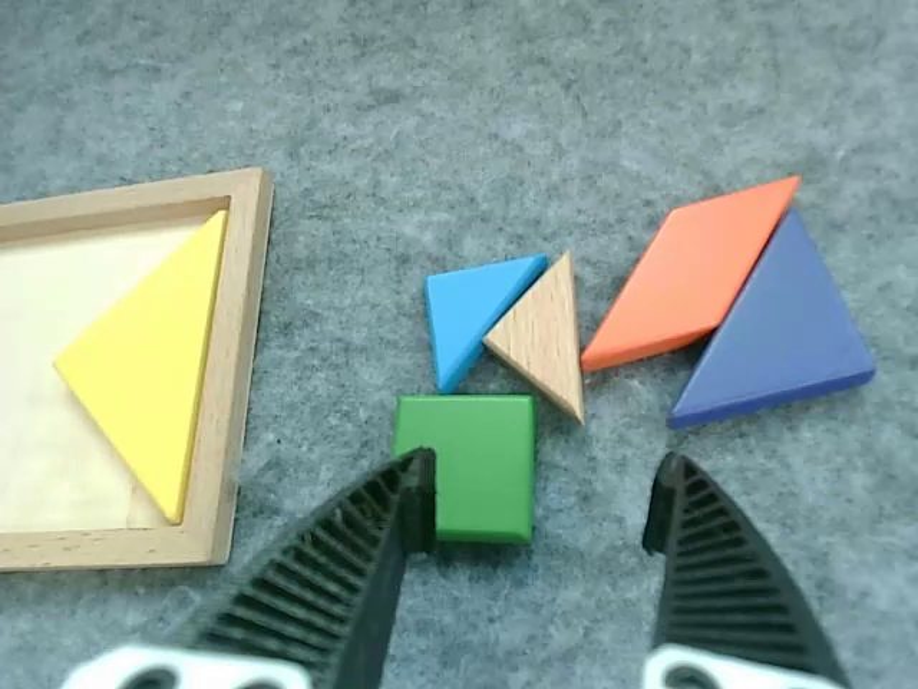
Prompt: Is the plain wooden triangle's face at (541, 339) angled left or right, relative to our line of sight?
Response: Left.

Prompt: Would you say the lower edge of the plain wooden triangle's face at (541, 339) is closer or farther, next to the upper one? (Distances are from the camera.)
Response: Closer.

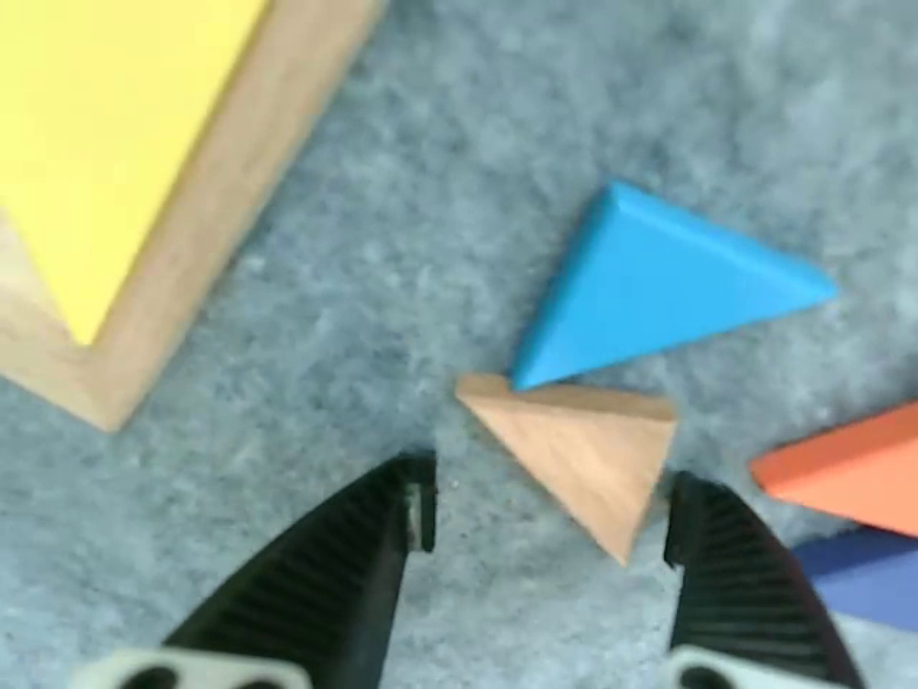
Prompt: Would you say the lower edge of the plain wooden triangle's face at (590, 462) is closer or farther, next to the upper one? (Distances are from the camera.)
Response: Farther.

